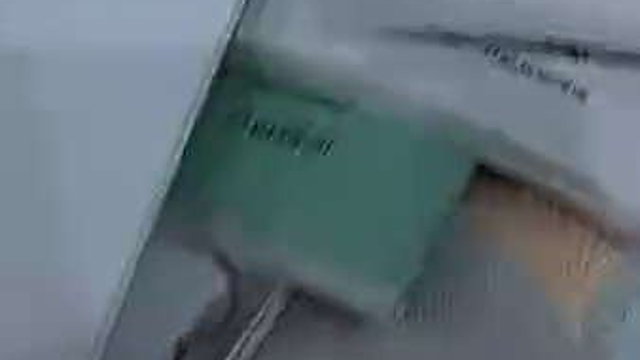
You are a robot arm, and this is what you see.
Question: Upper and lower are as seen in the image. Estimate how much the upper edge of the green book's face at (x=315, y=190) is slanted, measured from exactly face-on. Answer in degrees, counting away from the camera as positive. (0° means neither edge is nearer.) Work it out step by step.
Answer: Normal (right, down, forward): [0.11, -0.54, -0.84]
Result: 32

